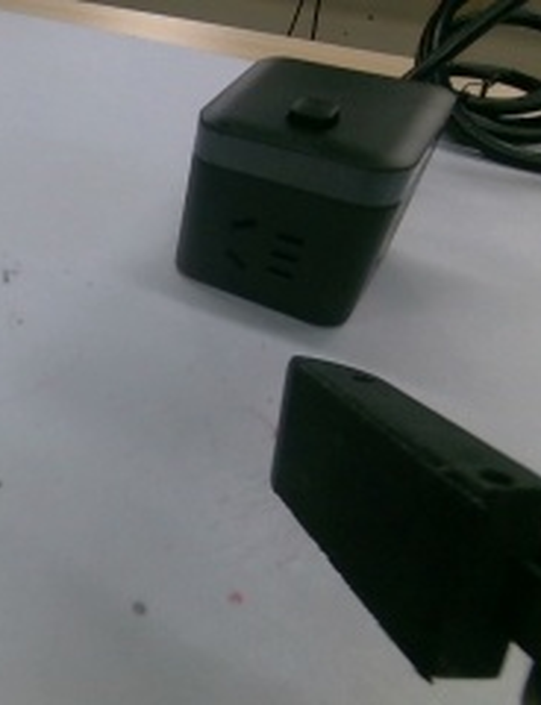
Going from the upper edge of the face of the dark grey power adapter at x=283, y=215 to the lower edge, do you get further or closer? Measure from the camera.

further

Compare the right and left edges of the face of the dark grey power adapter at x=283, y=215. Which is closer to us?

right

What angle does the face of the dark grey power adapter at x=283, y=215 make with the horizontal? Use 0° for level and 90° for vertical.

89°

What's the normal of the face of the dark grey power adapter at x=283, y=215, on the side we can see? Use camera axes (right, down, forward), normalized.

(-0.33, 0.58, -0.74)

